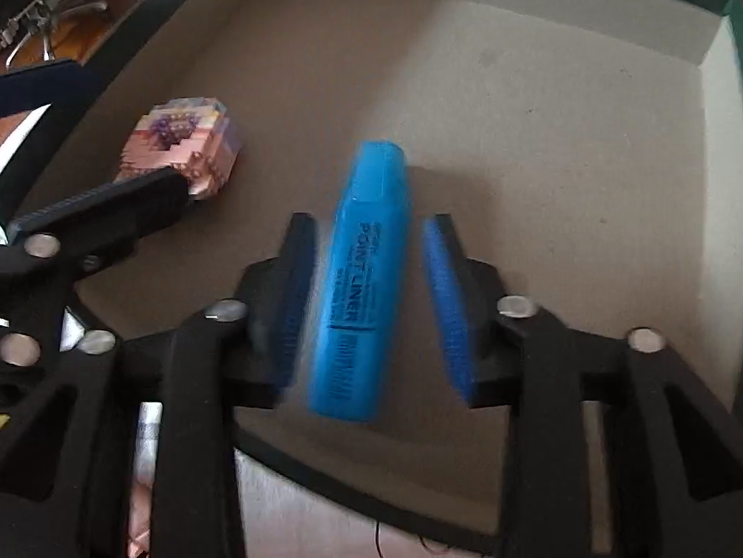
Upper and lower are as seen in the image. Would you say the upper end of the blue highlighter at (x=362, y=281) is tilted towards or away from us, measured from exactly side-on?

away

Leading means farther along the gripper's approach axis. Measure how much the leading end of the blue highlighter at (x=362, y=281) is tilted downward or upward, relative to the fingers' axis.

up by 38°

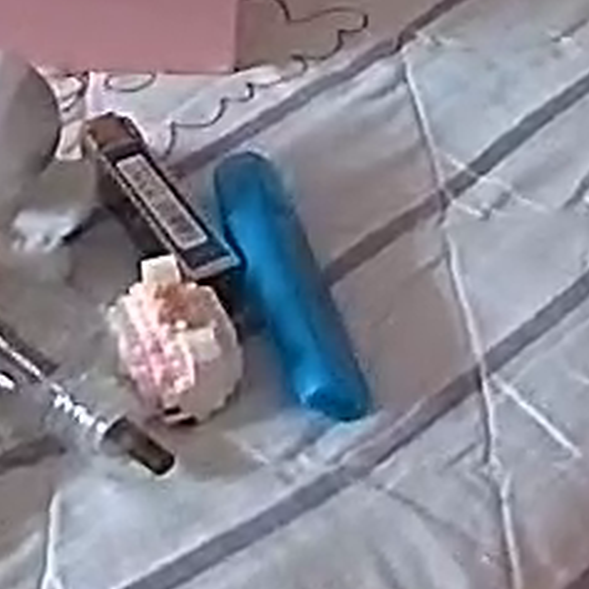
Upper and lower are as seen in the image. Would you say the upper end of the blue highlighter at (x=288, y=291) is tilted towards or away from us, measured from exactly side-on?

away

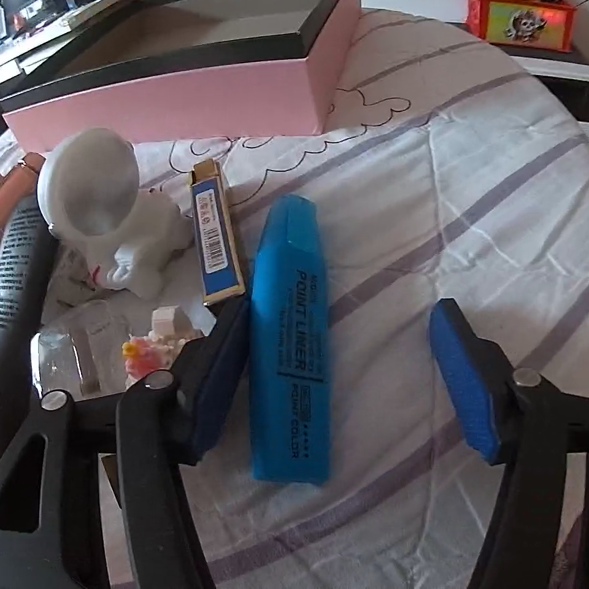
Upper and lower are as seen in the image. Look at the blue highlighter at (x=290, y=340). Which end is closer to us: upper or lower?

lower

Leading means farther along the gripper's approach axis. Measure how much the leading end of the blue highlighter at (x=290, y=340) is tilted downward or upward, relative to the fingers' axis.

up by 39°

